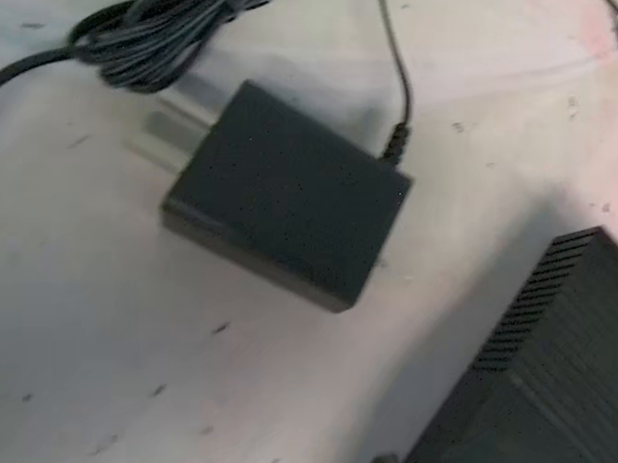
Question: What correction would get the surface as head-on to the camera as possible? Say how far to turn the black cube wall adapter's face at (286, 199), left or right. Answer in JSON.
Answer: {"turn": "left", "degrees": 8}

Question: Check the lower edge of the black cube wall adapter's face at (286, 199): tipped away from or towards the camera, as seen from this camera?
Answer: towards

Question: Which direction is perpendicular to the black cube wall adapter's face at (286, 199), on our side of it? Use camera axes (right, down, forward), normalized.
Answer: [0.16, -0.15, -0.98]

